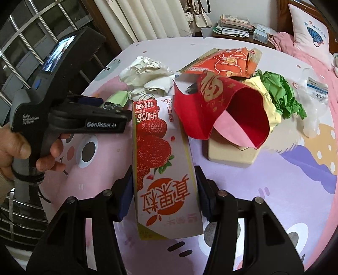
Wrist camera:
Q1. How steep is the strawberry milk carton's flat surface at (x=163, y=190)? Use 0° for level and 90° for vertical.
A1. 13°

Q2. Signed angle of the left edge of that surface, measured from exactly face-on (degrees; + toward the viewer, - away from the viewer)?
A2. -5

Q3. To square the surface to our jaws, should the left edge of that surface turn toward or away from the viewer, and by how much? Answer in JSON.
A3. {"turn": "toward", "degrees": 5}

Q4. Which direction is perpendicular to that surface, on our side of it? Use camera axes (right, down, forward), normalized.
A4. x=-0.06, y=-0.49, z=-0.87

